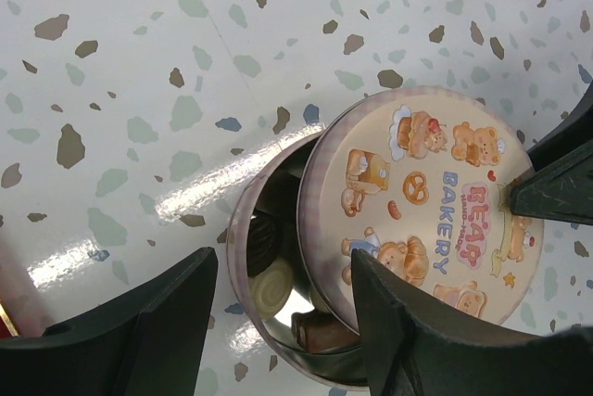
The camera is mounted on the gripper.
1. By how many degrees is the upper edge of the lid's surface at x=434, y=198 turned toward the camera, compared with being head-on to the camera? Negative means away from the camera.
-2
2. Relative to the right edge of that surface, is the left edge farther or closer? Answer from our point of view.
closer
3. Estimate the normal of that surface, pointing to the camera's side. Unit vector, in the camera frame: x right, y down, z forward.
x=0.18, y=-0.03, z=-0.98
